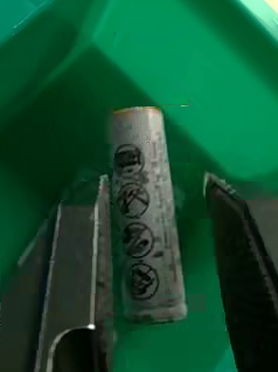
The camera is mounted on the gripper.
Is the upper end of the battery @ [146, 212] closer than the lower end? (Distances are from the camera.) no
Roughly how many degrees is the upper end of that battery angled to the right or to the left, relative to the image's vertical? left by 6°
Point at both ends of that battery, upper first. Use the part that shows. [134, 107] and [157, 323]
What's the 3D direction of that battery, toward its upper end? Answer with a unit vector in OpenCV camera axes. [-0.10, -0.97, 0.24]
